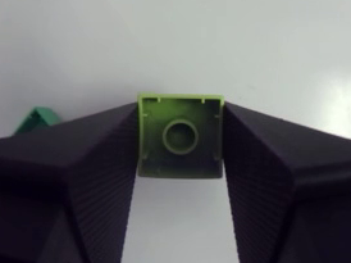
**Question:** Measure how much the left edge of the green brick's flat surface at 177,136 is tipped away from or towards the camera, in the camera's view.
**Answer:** 2° away

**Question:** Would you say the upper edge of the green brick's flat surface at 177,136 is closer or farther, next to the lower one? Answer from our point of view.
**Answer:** closer

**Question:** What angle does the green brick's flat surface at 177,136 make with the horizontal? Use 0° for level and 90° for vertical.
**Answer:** 14°

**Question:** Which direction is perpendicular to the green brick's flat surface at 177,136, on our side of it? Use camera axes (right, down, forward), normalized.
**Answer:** x=-0.04, y=0.27, z=-0.96

